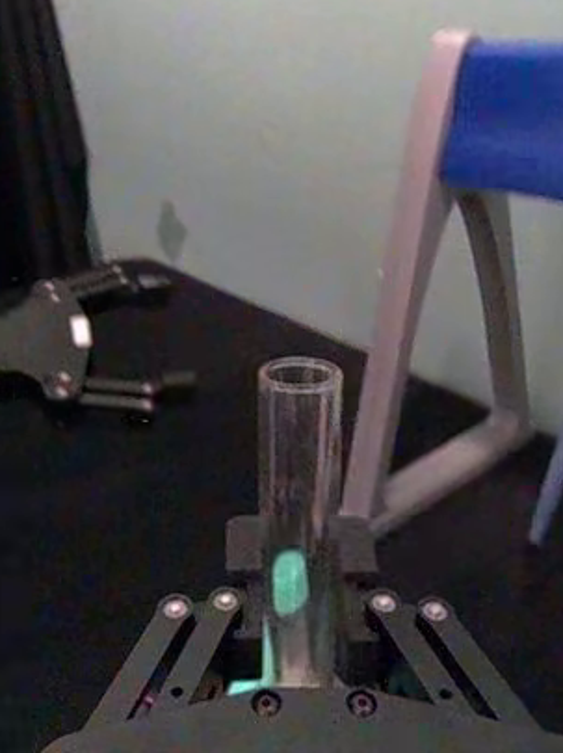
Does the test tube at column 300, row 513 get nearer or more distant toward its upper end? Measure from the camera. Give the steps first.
Ends: upper column 301, row 357; lower column 299, row 686
Axis, lower to upper (right, down, forward): (0.00, -0.97, -0.26)
Result: Nearer

